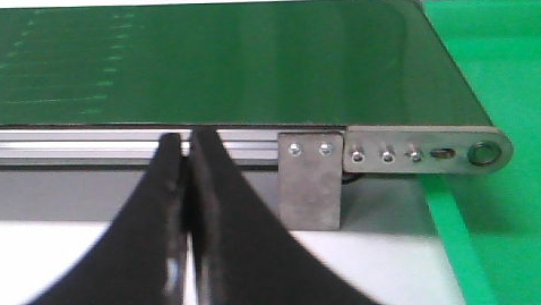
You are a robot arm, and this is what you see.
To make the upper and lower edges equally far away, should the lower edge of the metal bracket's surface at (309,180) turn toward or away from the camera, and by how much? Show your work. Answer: Normal (right, down, forward): [0.03, 0.65, -0.76]
Result: Turn it toward the camera by 43 degrees
